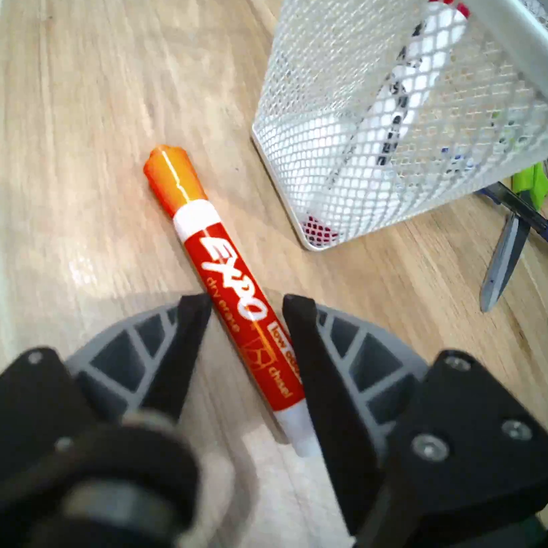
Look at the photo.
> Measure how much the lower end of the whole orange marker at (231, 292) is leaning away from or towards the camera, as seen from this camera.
Towards by 6 degrees
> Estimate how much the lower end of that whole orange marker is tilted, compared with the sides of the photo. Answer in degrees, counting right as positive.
28
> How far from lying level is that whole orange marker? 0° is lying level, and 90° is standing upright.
0 degrees
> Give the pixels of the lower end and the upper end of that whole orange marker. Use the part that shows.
(319, 450) and (156, 147)
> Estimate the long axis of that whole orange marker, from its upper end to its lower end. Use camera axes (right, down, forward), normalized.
x=0.50, y=0.87, z=-0.06
